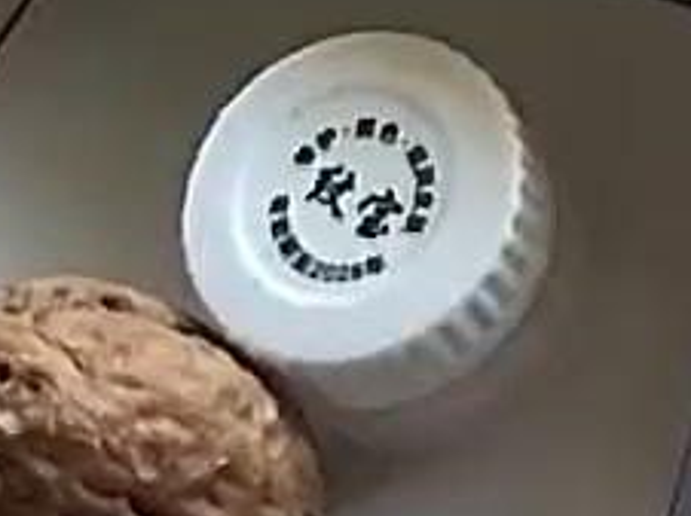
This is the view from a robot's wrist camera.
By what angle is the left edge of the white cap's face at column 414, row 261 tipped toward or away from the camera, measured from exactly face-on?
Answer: Away from the camera by 20 deg.
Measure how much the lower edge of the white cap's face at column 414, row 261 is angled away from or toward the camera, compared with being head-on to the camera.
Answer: Toward the camera by 26 deg.
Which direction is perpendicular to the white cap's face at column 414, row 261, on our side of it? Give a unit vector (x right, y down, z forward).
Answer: [-0.35, -0.42, -0.84]
